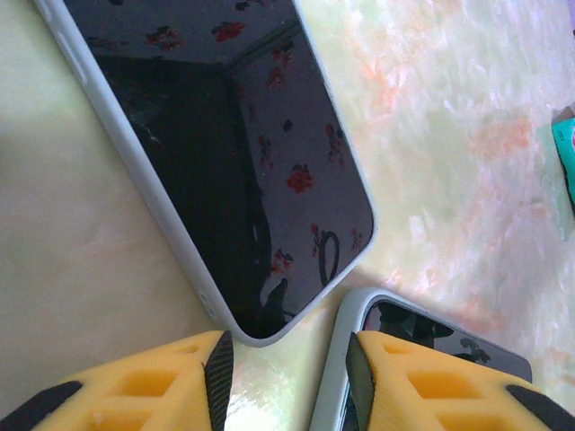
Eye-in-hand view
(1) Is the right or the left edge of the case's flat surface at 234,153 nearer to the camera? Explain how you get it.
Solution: Normal (right, down, forward): x=0.64, y=-0.08, z=-0.77
Result: left
